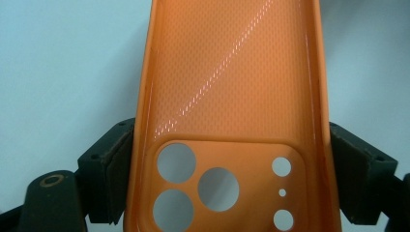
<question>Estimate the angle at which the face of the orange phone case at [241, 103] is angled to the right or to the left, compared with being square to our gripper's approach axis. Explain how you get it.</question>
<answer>Normal (right, down, forward): (-0.02, -0.22, -0.98)
Fingers: (0.00, -0.30, 0.95)
Result: 1° left</answer>
